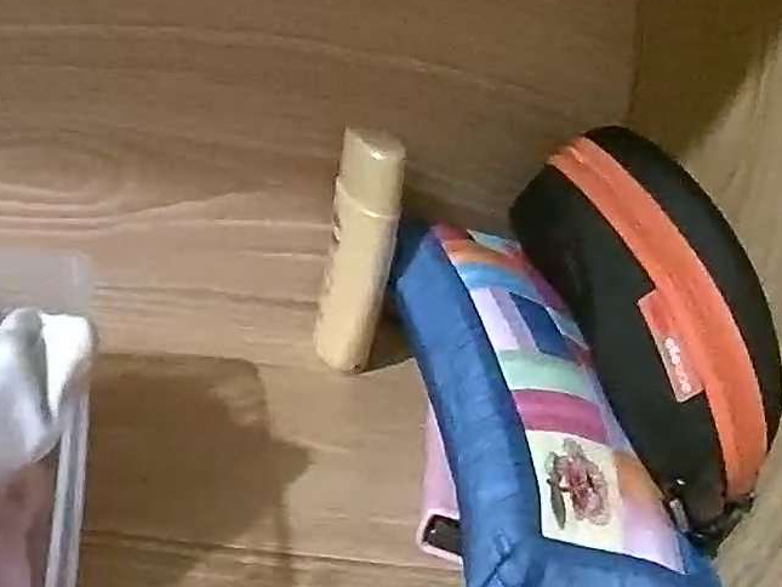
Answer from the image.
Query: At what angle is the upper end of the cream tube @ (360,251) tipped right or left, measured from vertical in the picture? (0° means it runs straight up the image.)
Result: 10 degrees right
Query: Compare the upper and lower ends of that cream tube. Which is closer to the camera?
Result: the upper end
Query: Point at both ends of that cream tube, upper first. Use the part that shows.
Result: (376,131) and (335,370)
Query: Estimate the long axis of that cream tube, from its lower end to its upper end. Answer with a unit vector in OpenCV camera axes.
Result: [0.24, -0.85, -0.46]
